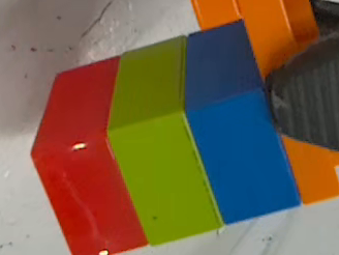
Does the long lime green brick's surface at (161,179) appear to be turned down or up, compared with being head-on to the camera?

Down.

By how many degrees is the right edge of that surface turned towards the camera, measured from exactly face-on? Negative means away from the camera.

0

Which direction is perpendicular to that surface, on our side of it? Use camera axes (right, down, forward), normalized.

x=0.01, y=0.60, z=-0.80

